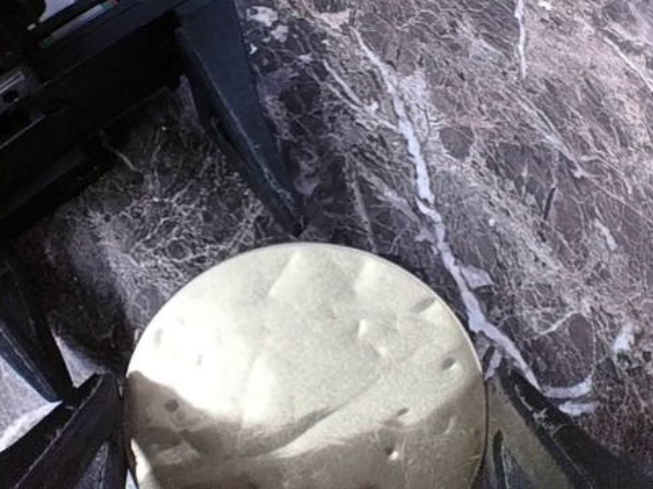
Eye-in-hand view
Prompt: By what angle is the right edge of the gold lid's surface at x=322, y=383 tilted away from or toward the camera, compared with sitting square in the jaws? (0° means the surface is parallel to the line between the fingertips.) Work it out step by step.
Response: Normal (right, down, forward): (0.03, -0.33, -0.94)
Line between the fingertips: (1.00, -0.01, 0.05)
Result: 1° toward.

